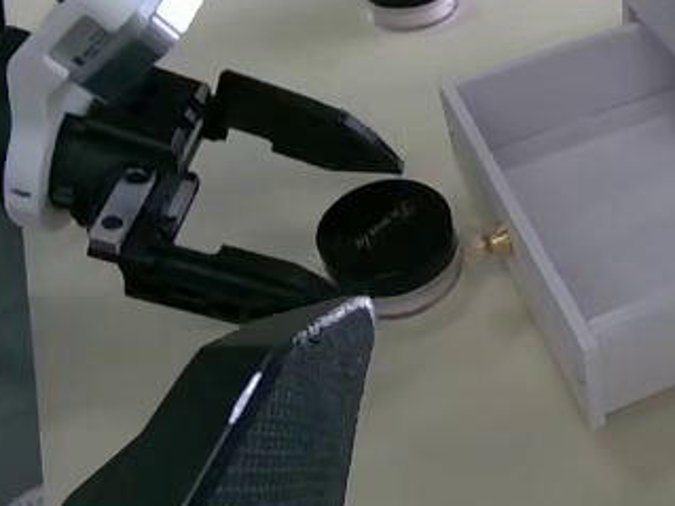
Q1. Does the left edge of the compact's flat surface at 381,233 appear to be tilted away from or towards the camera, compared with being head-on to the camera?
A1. away from the camera

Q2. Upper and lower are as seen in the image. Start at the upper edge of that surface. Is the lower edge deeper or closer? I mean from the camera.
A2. closer

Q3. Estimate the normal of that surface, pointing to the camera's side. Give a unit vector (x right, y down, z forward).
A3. [-0.23, -0.61, -0.76]

